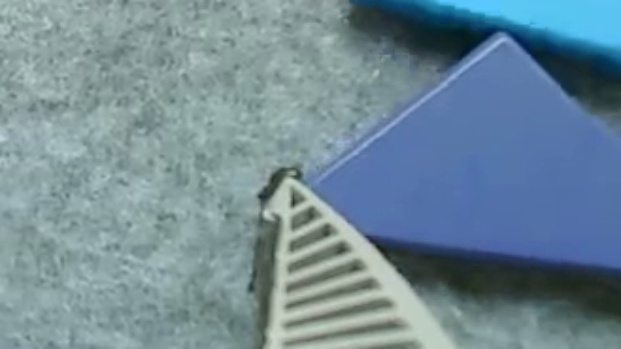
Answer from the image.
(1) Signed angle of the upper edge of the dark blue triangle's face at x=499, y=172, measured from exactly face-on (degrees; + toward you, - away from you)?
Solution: -4
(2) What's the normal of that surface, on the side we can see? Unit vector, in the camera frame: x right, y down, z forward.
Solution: (0.07, -0.06, -1.00)
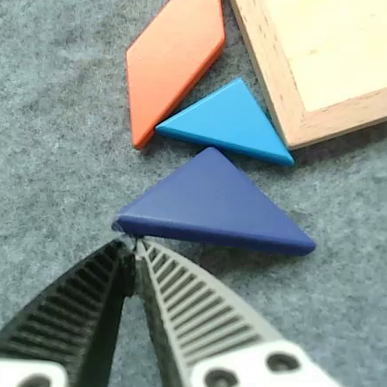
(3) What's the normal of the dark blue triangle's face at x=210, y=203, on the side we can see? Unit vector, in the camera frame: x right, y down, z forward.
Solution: (0.20, -0.48, -0.86)
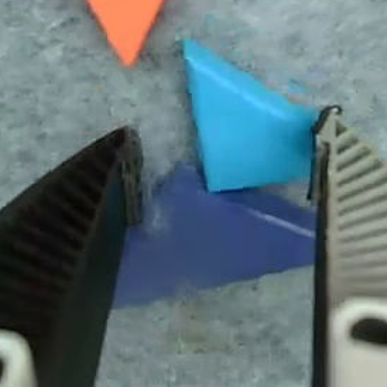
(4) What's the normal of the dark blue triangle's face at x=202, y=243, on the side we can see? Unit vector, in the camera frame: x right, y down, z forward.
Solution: (-0.04, 0.67, -0.74)
